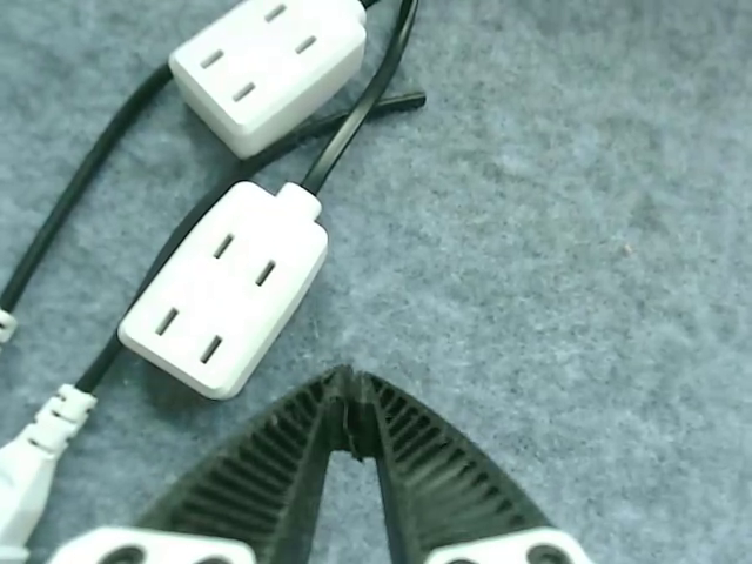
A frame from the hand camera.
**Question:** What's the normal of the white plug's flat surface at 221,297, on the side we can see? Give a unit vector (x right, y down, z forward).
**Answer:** x=0.15, y=-0.23, z=-0.96

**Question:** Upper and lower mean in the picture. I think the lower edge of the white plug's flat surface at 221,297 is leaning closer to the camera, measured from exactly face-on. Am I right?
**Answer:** Yes

